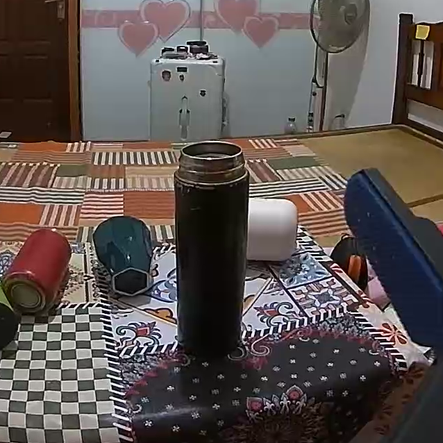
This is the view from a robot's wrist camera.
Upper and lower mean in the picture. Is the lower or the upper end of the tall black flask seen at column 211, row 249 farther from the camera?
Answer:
lower
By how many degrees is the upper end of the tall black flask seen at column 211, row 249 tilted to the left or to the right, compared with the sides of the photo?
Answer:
left by 1 deg
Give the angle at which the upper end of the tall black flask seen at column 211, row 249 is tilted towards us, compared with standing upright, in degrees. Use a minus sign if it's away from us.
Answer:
-1
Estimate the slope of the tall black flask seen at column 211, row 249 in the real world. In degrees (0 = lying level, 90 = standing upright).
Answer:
87 deg
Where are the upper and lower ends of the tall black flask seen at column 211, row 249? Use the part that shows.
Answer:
column 209, row 141 and column 211, row 356
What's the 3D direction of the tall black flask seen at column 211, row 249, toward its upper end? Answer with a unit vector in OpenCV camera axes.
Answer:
(-0.01, -0.91, -0.42)
